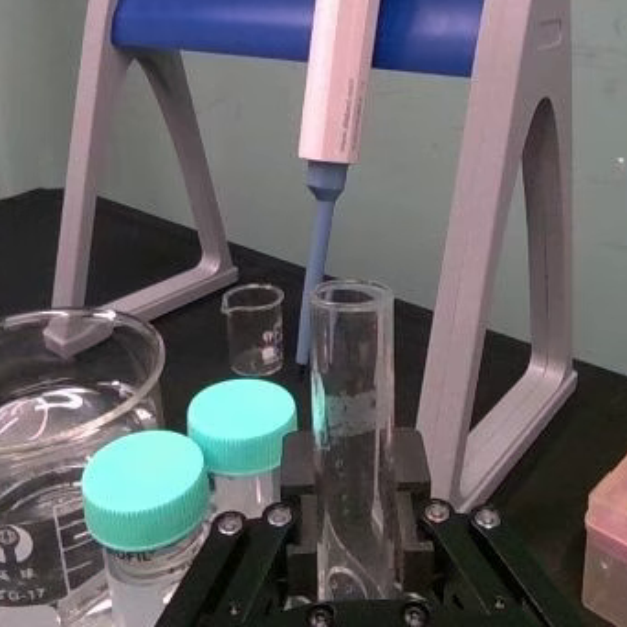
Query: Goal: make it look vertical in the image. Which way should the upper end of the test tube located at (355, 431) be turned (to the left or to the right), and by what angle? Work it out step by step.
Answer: Ends: upper (355, 281); lower (355, 601)
Result: 0 degrees
